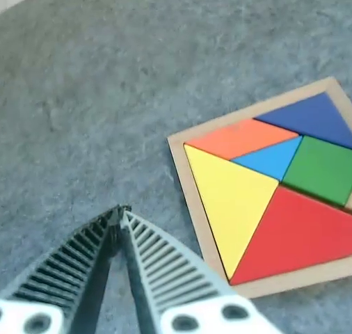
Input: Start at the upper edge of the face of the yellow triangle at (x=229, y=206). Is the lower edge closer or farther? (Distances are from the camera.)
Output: Closer.
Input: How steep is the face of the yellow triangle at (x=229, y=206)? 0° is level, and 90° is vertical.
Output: 1°.
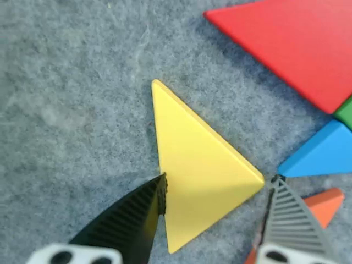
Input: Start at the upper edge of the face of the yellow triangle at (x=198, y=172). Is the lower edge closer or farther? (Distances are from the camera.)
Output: Farther.
